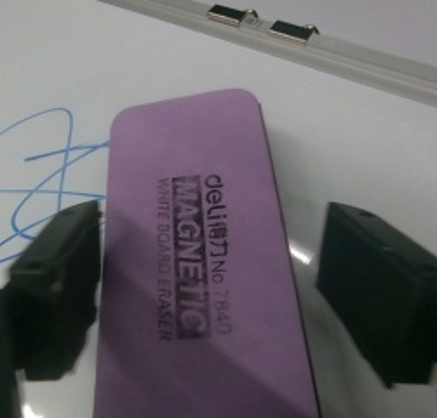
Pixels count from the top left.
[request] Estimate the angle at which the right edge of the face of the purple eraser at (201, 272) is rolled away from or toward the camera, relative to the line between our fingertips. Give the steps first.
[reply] Normal (right, down, forward): [-0.07, -0.42, -0.91]
Line between the fingertips: [0.99, 0.01, 0.12]
Result: toward the camera by 10 degrees
